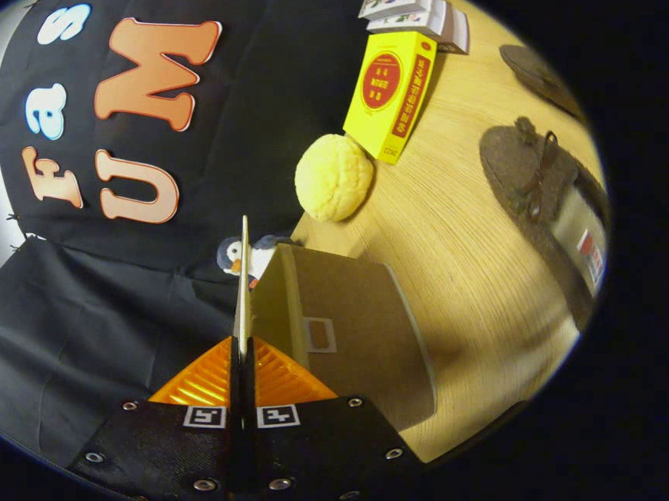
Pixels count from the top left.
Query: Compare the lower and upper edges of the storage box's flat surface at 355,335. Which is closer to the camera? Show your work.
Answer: Normal (right, down, forward): [0.49, -0.70, -0.53]
Result: lower
